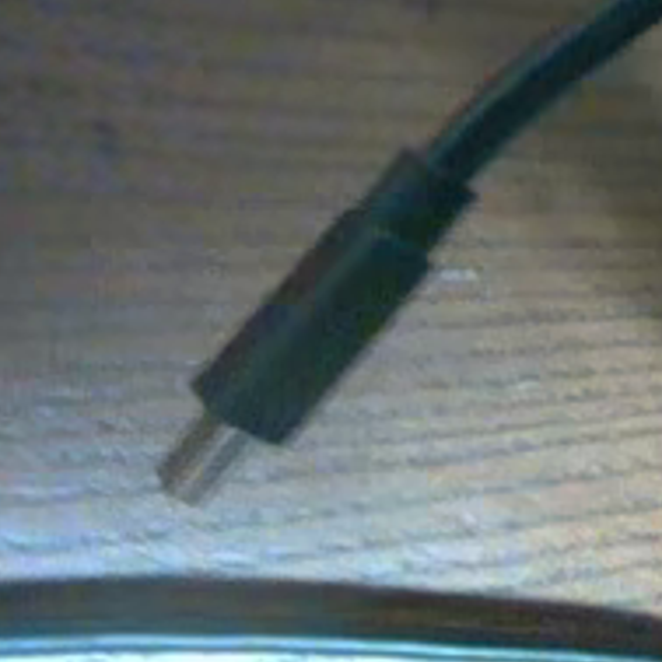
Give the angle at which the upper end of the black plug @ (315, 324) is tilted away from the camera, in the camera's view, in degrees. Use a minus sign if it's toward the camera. 1
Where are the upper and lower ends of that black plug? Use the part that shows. (445, 170) and (171, 494)
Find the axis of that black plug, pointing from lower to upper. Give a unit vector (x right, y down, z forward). (0.57, -0.82, 0.02)
